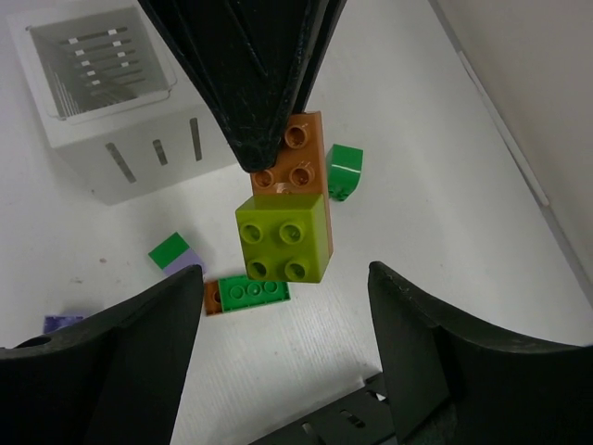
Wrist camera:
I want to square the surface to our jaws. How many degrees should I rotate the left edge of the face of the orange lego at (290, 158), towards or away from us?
turn it towards us by 6°

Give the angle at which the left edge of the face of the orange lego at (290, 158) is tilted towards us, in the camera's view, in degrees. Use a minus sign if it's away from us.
-8

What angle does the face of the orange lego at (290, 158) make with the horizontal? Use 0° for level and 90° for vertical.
37°

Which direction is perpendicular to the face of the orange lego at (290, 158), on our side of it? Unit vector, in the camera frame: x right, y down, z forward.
x=-0.11, y=0.30, z=-0.95

